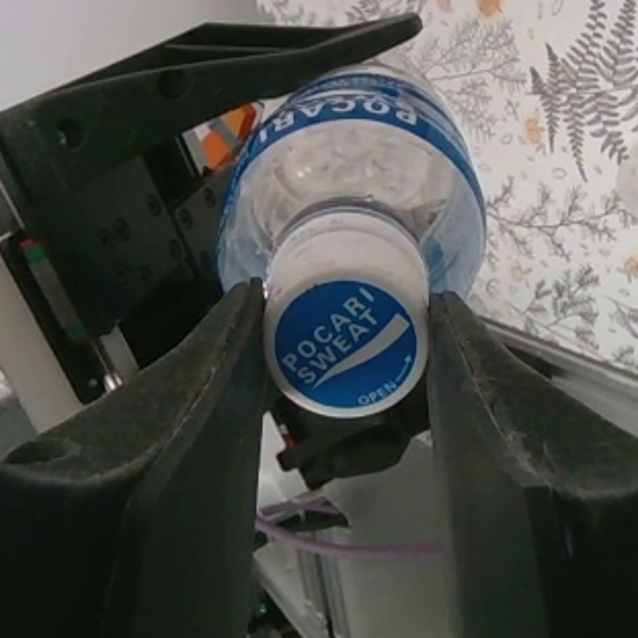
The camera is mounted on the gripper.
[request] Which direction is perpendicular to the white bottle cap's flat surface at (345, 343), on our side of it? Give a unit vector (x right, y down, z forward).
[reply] x=-0.05, y=0.49, z=-0.87
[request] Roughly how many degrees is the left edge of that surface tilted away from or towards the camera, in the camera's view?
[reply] 1 deg away
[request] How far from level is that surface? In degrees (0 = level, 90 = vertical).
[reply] 58 deg
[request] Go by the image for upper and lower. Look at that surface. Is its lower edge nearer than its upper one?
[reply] No
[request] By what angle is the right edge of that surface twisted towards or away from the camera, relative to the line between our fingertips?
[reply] 0 deg
